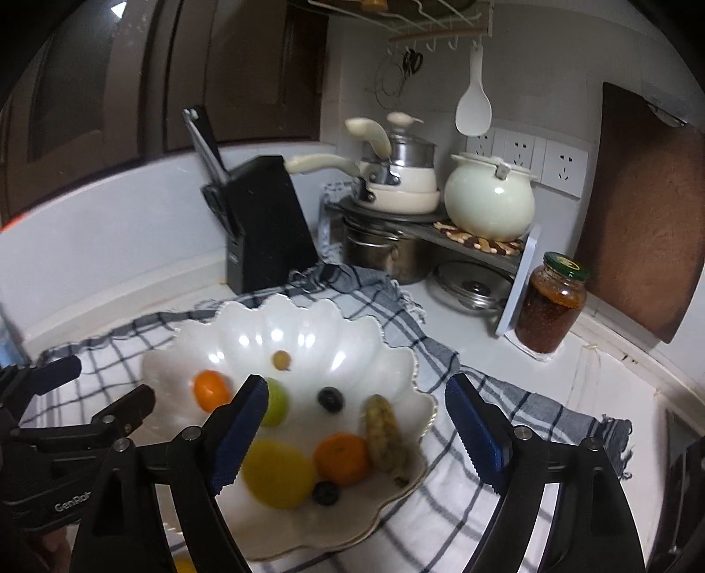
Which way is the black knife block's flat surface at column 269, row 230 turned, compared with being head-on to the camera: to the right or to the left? Right
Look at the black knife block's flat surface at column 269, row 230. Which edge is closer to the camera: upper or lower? Upper
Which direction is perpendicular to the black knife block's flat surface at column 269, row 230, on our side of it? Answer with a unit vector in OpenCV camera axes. (0.66, 0.39, -0.64)
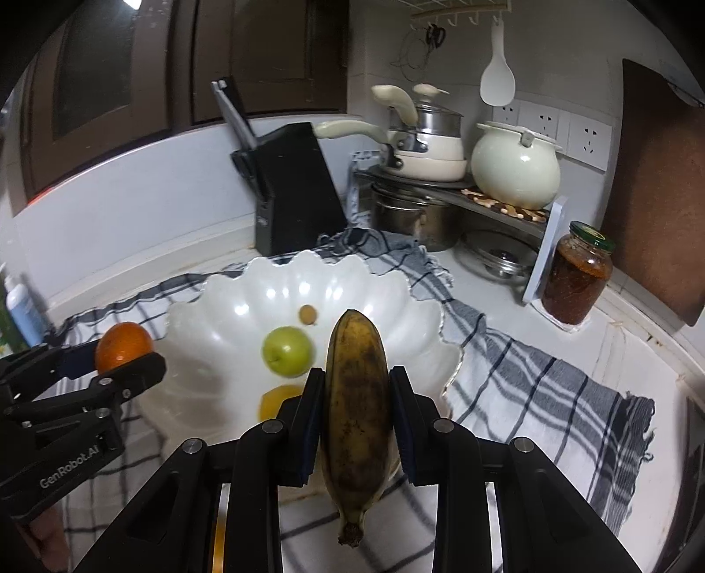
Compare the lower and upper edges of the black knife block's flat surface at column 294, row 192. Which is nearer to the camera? Upper
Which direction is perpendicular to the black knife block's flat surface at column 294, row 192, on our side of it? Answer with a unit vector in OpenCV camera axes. (0.58, 0.46, -0.67)
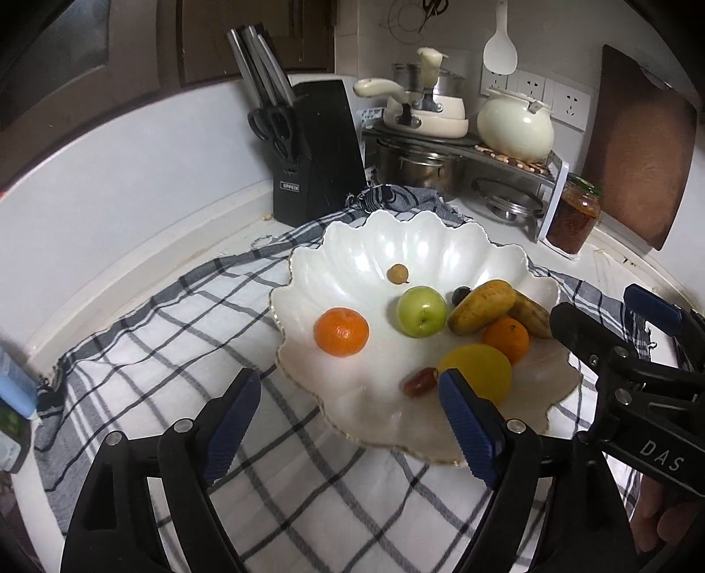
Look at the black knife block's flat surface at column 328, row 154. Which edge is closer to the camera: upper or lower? Upper
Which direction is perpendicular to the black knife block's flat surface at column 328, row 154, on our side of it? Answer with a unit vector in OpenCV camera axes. (0.79, 0.42, -0.45)
